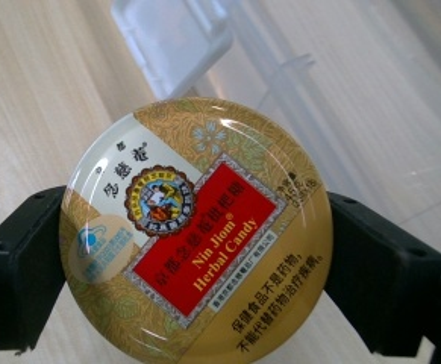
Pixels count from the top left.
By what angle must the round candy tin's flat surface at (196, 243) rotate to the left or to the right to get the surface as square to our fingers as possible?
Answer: turn it right by 2 degrees
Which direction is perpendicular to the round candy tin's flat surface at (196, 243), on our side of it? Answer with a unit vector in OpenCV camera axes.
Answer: [0.17, -0.10, -0.98]
